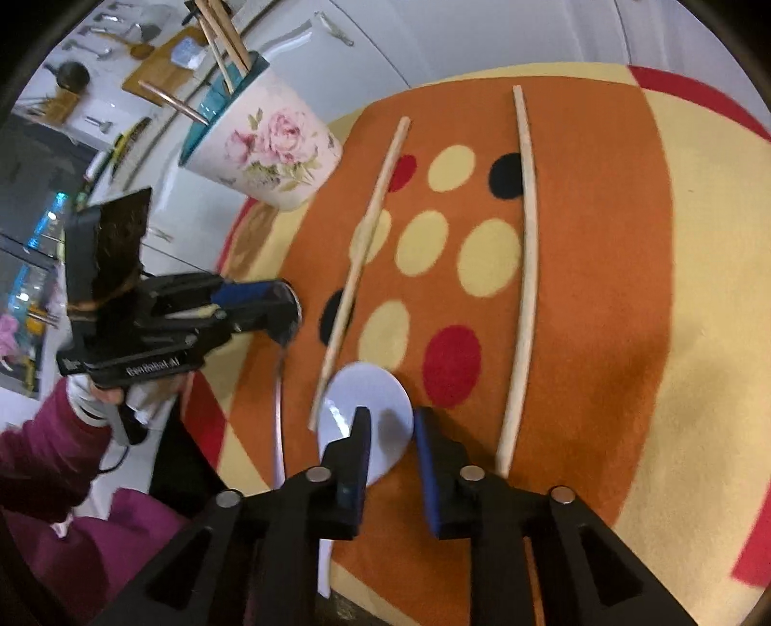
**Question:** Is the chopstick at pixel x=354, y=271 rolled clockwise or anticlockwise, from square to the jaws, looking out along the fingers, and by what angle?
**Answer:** 15° clockwise

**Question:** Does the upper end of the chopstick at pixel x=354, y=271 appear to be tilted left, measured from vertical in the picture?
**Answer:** no

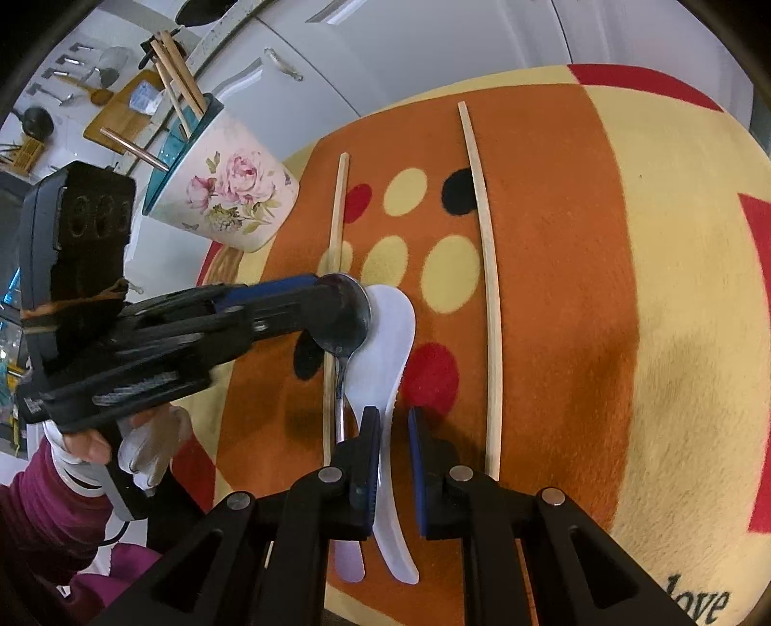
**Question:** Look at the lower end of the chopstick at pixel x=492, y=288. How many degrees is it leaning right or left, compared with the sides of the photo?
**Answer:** 4° right

